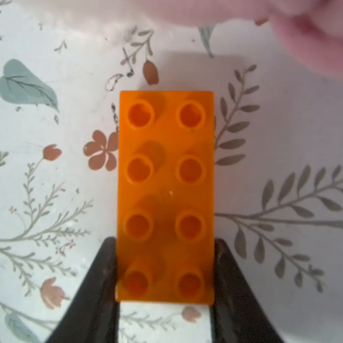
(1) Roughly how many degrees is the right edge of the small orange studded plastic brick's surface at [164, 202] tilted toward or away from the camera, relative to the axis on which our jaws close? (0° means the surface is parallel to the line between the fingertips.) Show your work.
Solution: Normal (right, down, forward): x=-0.03, y=0.12, z=-0.99
Line between the fingertips: x=1.00, y=0.01, z=0.02
Result: 3° toward.
